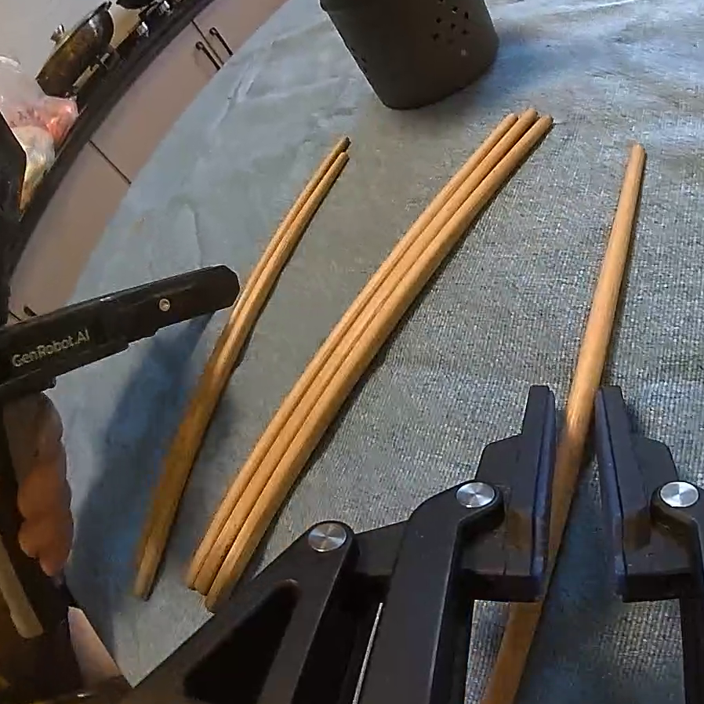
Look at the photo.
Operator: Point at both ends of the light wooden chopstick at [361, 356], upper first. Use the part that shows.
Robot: [547, 116] and [211, 610]
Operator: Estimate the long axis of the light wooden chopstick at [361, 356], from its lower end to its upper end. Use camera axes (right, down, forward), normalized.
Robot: (0.59, -0.81, 0.01)
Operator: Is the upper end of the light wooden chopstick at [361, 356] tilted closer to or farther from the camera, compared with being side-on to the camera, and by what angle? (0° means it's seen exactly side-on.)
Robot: 1 degree farther
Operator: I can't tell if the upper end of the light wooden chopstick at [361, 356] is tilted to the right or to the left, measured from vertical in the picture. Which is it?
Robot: right
